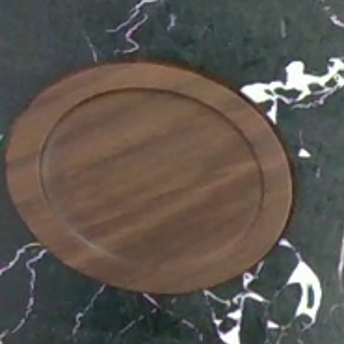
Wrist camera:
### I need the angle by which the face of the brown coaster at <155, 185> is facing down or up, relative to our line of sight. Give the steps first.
Normal (right, down, forward): [-0.18, 0.17, -0.97]
Result: 11° down

